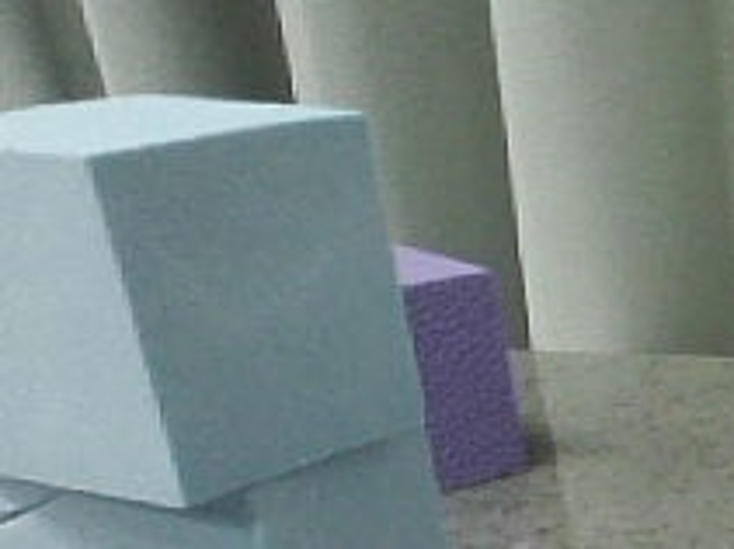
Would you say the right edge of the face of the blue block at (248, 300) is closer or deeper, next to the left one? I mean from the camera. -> Deeper
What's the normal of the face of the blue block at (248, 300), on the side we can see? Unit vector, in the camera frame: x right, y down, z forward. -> [0.75, 0.04, -0.66]
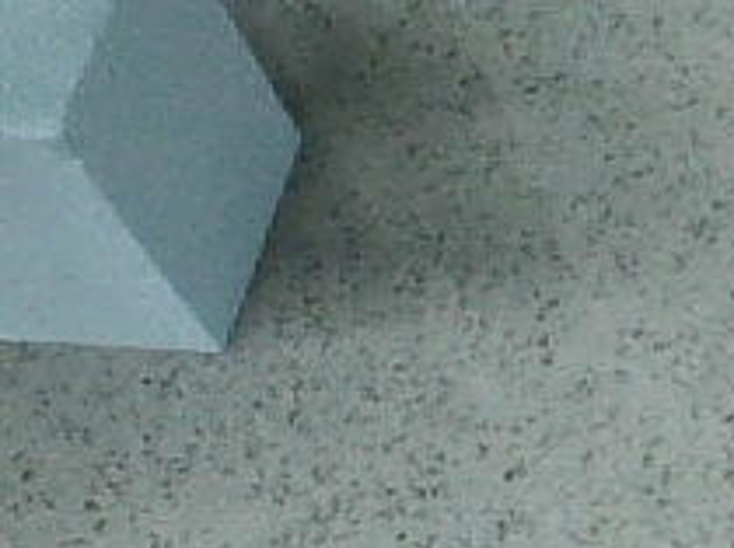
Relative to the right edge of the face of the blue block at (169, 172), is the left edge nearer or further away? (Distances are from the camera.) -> Nearer
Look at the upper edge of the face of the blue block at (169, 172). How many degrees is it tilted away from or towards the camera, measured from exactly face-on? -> 0°
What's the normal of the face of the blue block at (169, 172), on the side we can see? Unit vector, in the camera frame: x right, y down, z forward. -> [0.88, 0.02, -0.48]
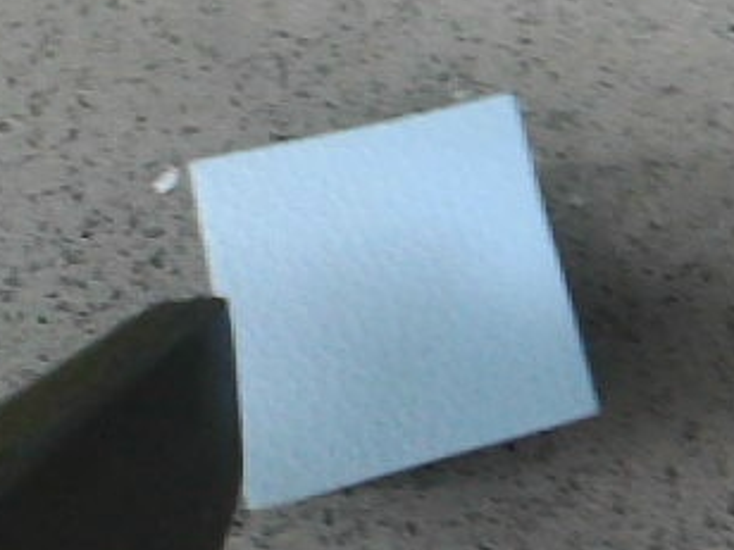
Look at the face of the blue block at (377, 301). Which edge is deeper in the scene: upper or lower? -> The upper edge
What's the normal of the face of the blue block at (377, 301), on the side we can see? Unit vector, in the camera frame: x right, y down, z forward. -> [-0.05, -0.17, -0.98]
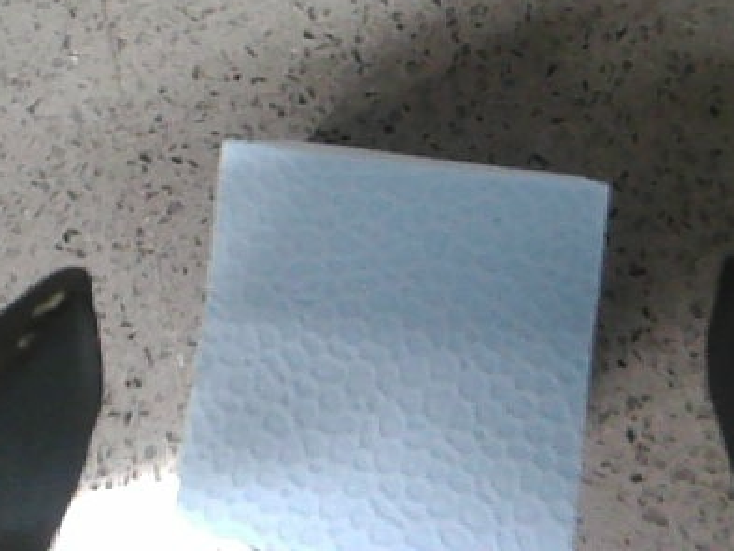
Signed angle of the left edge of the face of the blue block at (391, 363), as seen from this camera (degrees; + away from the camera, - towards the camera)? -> 5
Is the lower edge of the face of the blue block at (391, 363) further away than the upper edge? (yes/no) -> Yes
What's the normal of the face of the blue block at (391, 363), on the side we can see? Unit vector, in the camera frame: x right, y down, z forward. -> [-0.11, 0.10, -0.99]
